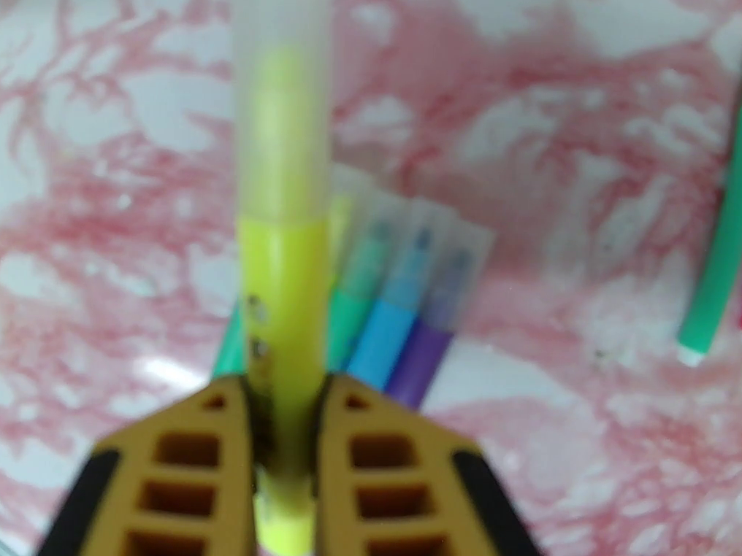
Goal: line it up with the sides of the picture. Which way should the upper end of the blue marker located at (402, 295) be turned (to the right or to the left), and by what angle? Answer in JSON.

{"turn": "left", "degrees": 24}

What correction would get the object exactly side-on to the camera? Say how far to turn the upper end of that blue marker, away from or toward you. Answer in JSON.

{"turn": "away", "degrees": 9}

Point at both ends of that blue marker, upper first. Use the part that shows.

(439, 205) and (361, 383)

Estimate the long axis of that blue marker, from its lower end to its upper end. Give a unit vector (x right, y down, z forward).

x=0.38, y=-0.91, z=-0.15

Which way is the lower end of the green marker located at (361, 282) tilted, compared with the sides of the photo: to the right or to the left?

Left

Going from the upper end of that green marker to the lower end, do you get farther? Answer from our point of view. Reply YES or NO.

YES

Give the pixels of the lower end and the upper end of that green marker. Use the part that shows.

(330, 370) and (389, 193)

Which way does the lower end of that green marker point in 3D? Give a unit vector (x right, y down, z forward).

x=-0.30, y=0.94, z=0.14

